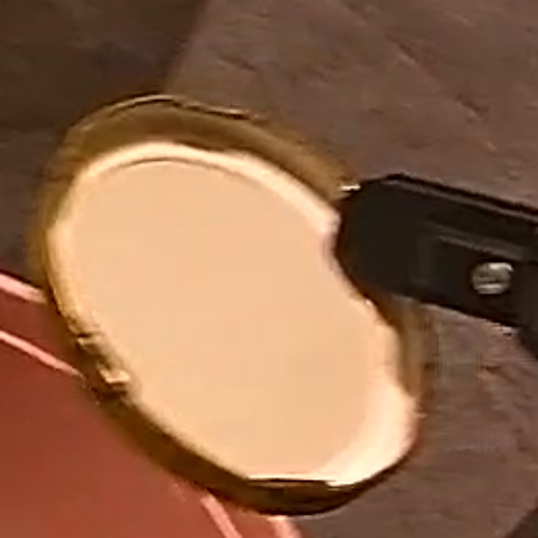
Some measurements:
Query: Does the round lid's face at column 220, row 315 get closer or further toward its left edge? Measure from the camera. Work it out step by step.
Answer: Normal (right, down, forward): [0.49, -0.63, -0.61]
Result: closer
